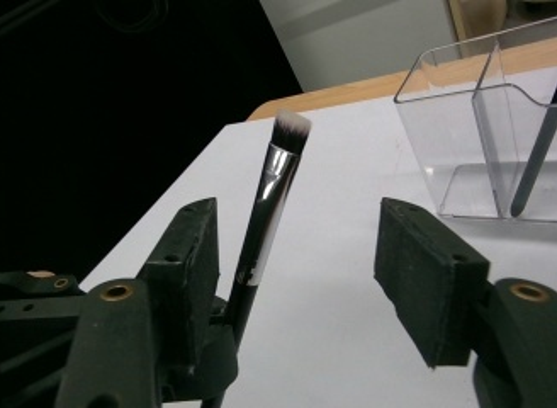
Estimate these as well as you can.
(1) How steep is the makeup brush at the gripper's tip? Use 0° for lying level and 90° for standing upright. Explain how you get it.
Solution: Ends: upper (297, 113); lower (227, 344)
Axis, lower to upper (right, down, forward): x=0.27, y=-0.88, z=-0.40
Up: x=-0.48, y=-0.70, z=-0.54
Result: 44 degrees
